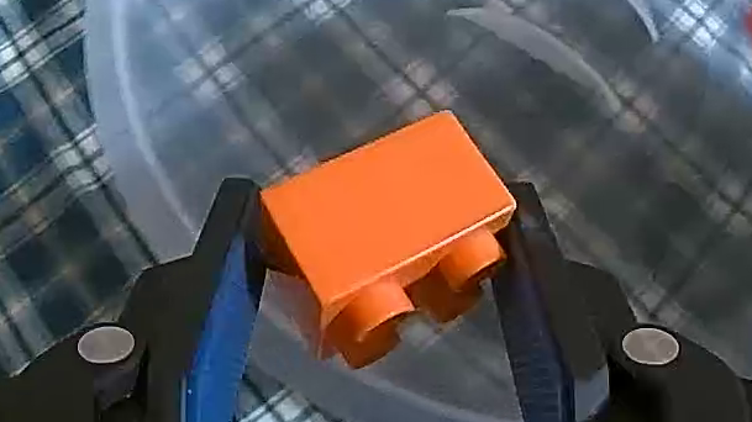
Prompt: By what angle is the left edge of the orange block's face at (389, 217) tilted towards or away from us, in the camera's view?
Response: Towards us by 6 degrees.

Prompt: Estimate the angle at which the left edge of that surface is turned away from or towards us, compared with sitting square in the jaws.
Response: Towards us by 4 degrees.

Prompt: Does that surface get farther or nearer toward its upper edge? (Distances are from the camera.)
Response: Farther.

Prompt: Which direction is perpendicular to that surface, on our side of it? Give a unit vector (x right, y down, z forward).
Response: (0.08, -0.41, -0.91)

